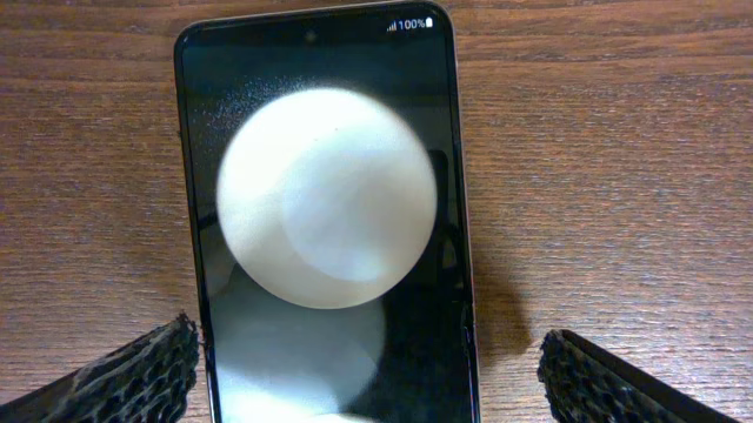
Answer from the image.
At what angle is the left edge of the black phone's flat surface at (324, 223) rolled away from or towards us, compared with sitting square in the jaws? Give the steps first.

Normal (right, down, forward): x=-0.03, y=0.03, z=-1.00
Line between the fingertips: x=1.00, y=0.01, z=0.00
Result: Away by 2°.

